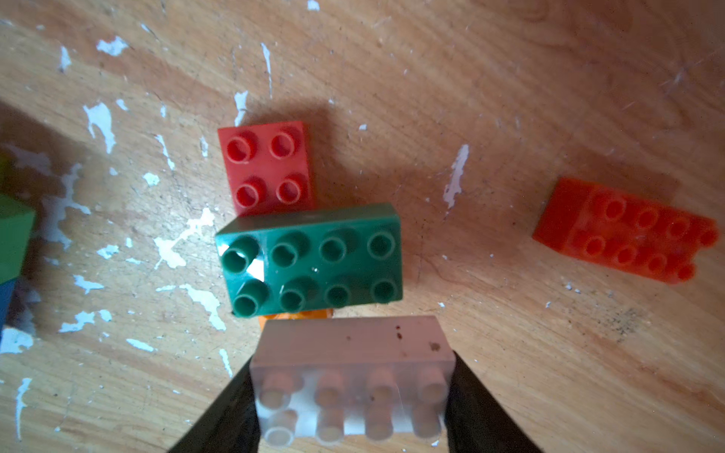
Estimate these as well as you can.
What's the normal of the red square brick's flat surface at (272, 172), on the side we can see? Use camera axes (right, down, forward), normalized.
(0.10, 0.31, -0.94)

